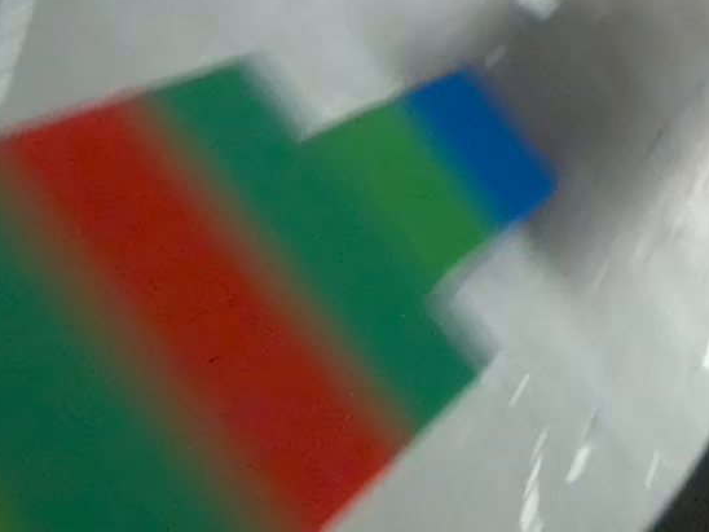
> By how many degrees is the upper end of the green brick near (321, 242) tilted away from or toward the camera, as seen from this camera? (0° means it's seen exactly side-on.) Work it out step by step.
Ends: upper (180, 79); lower (456, 397)
Axis, lower to upper (right, down, forward): x=-0.65, y=-0.76, z=-0.04
Result: 0 deg
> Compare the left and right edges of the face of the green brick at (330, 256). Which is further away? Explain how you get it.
Normal (right, down, forward): x=0.59, y=-0.46, z=-0.67
Result: right
